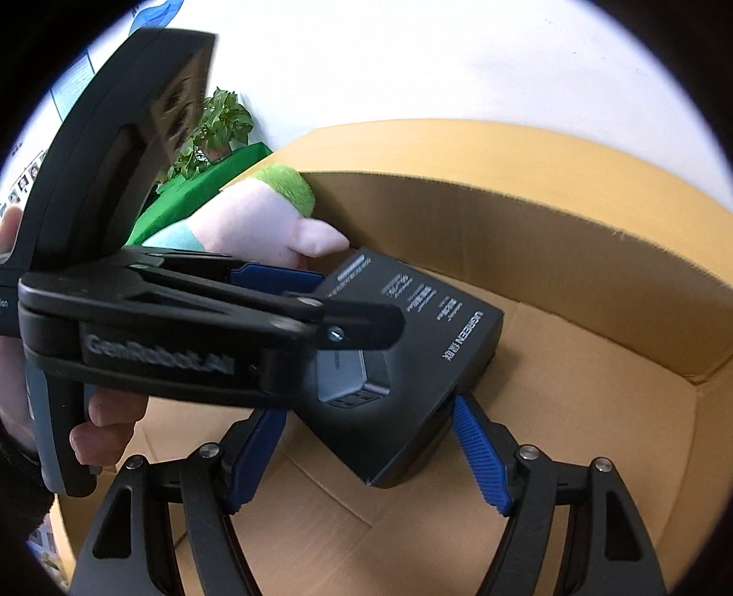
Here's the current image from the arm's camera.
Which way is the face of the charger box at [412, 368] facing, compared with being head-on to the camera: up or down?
up
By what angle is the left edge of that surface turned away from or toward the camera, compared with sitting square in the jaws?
away from the camera by 12°
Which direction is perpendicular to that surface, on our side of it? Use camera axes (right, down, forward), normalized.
x=-0.20, y=-0.65, z=-0.73
